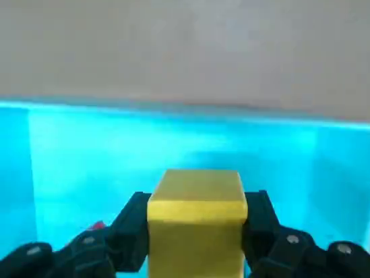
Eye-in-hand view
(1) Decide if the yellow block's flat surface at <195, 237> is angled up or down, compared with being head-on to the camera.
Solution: Down
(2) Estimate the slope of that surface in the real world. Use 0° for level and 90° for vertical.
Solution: 2 deg
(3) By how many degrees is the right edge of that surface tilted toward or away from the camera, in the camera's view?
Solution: 4 deg toward
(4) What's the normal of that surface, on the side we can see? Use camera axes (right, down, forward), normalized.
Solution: [-0.11, 0.22, -0.97]
